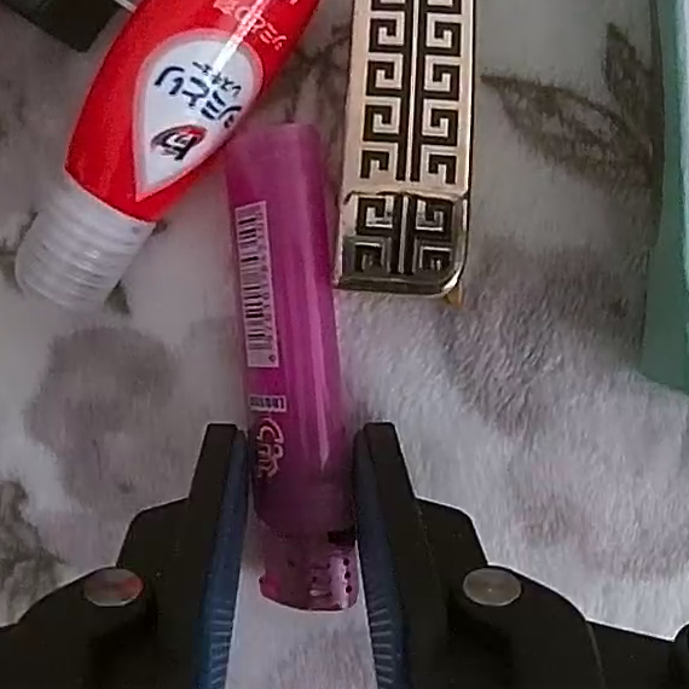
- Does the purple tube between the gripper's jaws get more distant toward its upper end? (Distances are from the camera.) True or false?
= False
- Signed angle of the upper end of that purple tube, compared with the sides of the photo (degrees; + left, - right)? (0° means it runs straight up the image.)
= 6
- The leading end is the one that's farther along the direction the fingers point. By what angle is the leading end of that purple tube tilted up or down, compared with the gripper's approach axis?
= Up by 74 deg
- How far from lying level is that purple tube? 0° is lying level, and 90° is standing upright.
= 4 deg
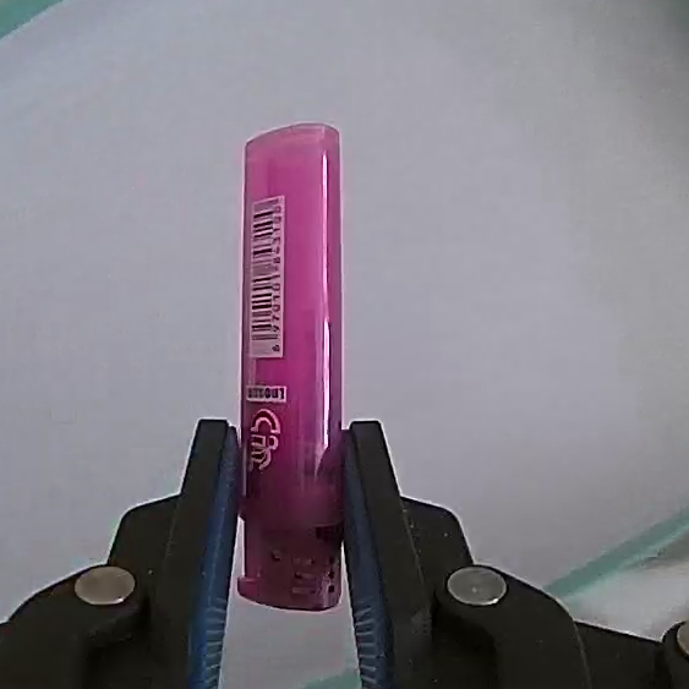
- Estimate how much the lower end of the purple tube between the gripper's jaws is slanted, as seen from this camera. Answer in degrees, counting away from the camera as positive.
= 3
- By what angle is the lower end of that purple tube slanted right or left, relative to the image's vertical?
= 0 deg
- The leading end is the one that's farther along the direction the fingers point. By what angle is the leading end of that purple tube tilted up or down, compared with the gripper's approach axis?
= Up by 68 deg
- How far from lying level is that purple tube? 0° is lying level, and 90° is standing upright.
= 12 deg
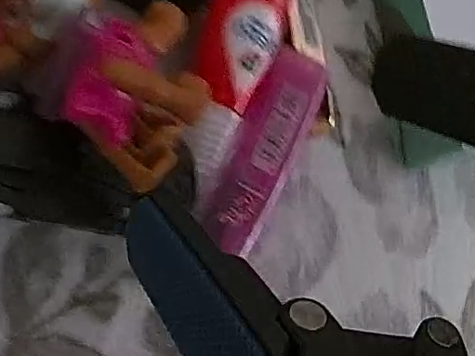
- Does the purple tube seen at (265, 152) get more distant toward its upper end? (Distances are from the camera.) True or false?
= True
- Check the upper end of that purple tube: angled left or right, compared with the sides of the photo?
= Right
